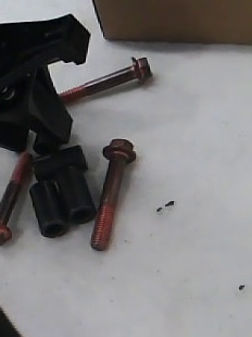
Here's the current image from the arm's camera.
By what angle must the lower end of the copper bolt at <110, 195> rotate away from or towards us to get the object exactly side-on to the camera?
Turn it away from us by 29 degrees.
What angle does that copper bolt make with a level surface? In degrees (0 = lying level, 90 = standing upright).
3 degrees.
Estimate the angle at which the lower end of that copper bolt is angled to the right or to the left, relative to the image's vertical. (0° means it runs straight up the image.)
Left by 13 degrees.
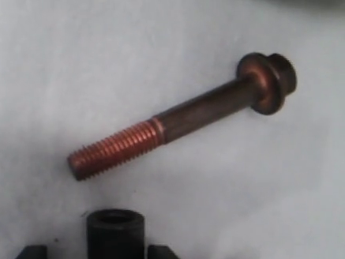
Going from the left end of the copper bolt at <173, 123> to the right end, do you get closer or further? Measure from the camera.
Further.
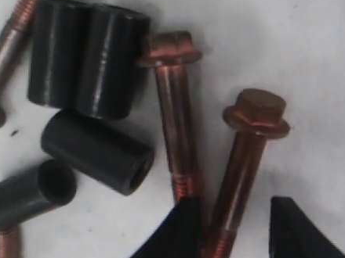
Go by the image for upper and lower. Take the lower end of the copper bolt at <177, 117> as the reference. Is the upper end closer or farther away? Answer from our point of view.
Closer.
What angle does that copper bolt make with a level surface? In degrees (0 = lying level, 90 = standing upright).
6 degrees.
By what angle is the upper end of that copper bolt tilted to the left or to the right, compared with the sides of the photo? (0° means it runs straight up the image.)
Left by 8 degrees.
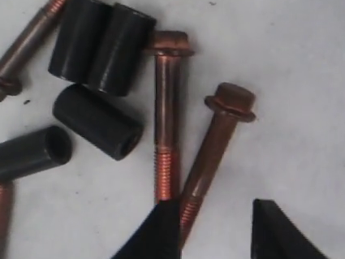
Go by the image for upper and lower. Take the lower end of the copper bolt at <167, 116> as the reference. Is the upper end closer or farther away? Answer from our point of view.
Closer.
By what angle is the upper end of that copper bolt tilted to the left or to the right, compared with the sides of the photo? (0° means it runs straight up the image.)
0 degrees.
